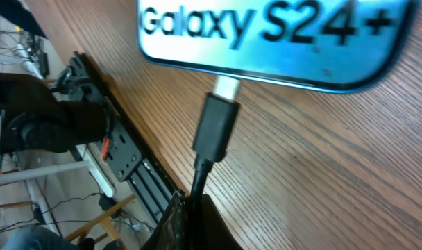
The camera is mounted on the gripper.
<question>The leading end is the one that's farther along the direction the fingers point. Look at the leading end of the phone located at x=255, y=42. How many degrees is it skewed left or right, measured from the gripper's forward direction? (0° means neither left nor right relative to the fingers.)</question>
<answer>53 deg left</answer>
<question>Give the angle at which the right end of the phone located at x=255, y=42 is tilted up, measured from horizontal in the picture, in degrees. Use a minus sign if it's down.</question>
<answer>-4</answer>
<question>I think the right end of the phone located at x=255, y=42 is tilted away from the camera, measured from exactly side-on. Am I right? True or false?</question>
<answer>false</answer>
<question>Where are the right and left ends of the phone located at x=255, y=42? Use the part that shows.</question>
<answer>x=401, y=52 and x=138, y=35</answer>
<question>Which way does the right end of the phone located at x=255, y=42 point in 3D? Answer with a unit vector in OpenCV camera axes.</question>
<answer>x=0.83, y=0.26, z=-0.50</answer>
